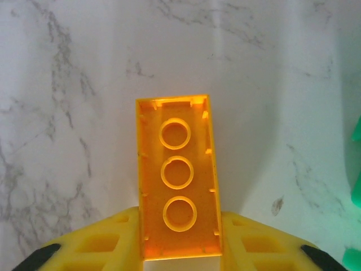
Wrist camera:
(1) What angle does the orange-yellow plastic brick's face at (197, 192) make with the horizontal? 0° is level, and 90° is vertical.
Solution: 1°
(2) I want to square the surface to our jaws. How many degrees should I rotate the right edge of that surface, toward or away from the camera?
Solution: Turn it 2° away from the camera
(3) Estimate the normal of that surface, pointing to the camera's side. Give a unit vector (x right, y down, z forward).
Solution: [-0.04, -0.22, -0.97]
